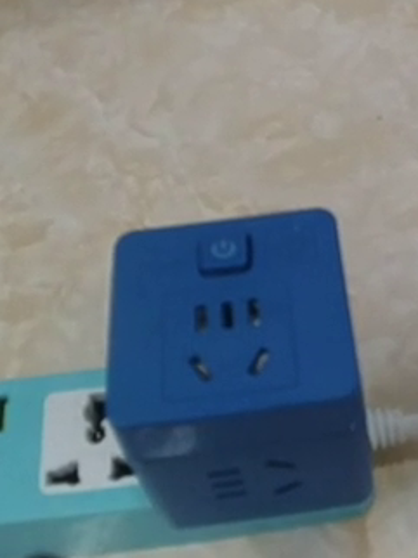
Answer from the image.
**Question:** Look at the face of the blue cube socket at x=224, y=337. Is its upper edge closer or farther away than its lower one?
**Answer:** farther away

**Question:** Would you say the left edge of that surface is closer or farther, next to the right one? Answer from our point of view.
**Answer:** farther

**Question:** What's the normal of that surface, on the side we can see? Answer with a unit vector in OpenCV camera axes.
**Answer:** x=-0.14, y=-0.61, z=-0.78

